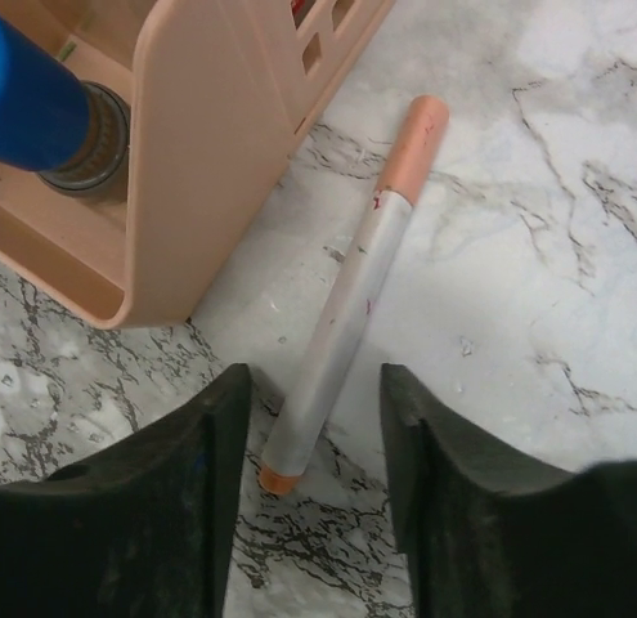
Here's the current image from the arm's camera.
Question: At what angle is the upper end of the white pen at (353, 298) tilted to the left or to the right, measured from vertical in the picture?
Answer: 23° right

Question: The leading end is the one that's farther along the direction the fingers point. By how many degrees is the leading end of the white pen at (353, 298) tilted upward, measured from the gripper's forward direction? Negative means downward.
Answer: 42

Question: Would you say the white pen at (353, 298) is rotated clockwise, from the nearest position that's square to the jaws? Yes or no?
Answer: yes

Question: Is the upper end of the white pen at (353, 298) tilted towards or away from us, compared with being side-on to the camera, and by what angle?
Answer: 0°

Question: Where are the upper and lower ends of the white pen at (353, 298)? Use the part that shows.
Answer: (436, 98) and (272, 493)

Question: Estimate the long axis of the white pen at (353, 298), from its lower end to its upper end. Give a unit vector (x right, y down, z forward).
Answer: x=0.38, y=-0.92, z=-0.04

